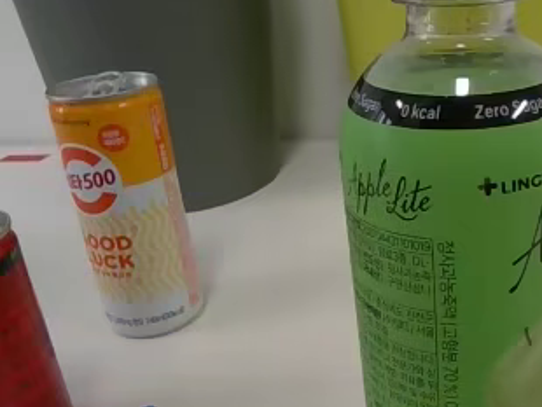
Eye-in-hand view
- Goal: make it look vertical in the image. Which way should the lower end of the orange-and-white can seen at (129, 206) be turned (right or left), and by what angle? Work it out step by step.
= Ends: lower (160, 333); upper (97, 73)
Result: Turn it 14 degrees left
